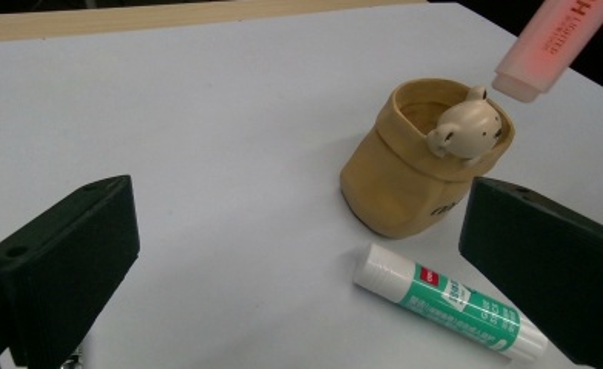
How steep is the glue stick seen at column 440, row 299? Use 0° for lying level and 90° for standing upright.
1°
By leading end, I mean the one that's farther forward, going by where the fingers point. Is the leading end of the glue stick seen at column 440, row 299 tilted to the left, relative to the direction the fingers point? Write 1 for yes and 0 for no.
1
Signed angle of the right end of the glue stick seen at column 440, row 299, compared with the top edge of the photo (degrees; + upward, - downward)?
-26
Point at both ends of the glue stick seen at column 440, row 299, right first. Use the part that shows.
column 544, row 350 and column 360, row 260
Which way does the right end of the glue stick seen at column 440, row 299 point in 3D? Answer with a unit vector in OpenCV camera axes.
x=0.90, y=0.43, z=-0.08
